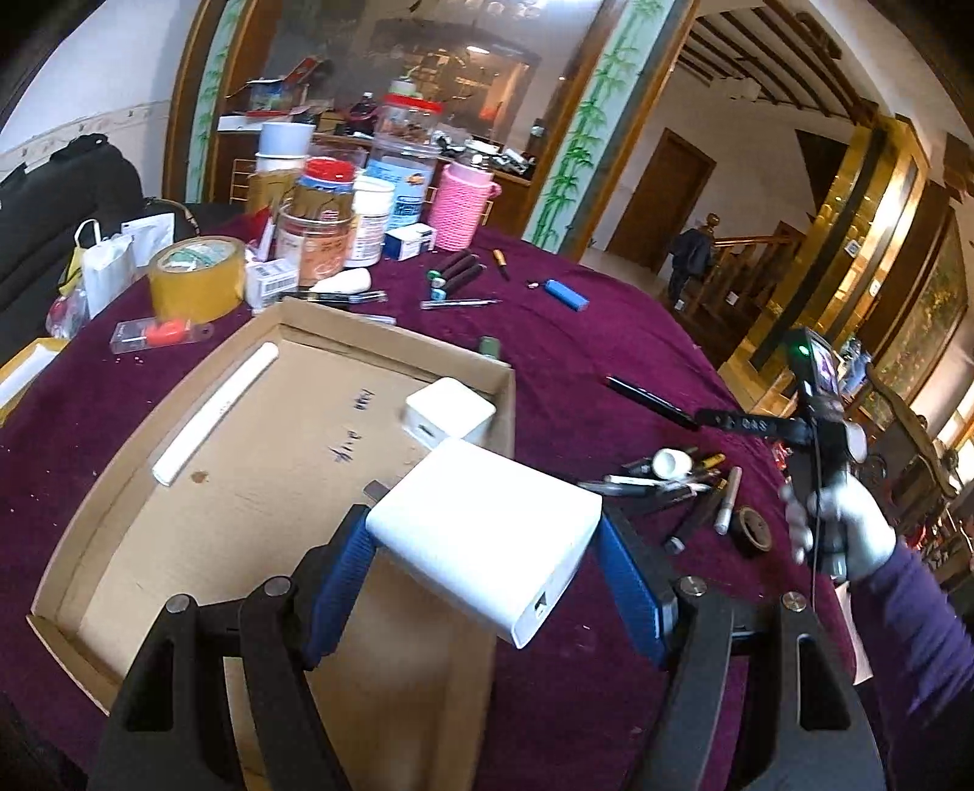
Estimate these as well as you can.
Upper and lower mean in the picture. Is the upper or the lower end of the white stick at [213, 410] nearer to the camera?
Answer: lower
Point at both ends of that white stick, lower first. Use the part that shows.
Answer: [158, 482] and [275, 344]
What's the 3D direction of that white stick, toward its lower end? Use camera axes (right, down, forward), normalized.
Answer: x=-0.11, y=0.59, z=-0.80
